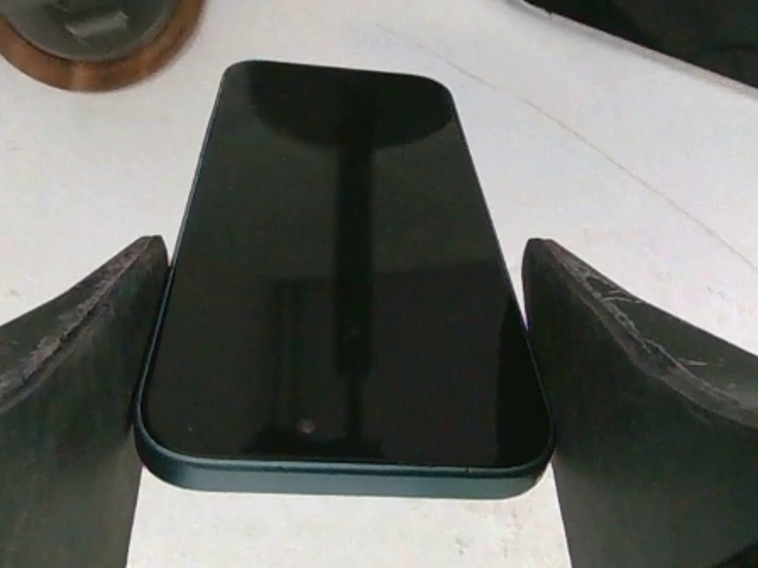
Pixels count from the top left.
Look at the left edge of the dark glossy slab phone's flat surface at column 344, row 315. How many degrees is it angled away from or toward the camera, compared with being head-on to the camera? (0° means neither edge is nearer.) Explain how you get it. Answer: Normal (right, down, forward): [0.13, -0.71, -0.69]
Result: 8° toward the camera
